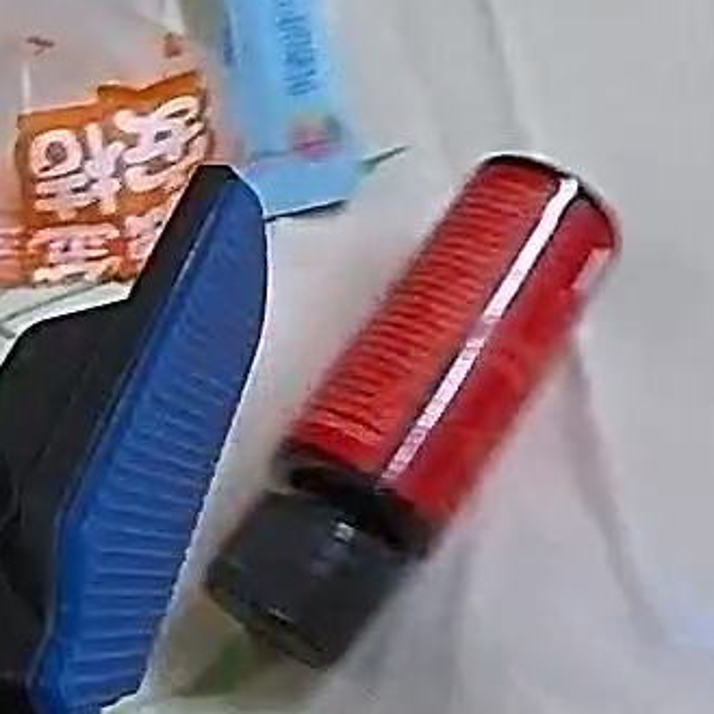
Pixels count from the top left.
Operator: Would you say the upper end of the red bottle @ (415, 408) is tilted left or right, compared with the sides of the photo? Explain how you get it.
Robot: Ends: upper (561, 169); lower (267, 641)
Result: right
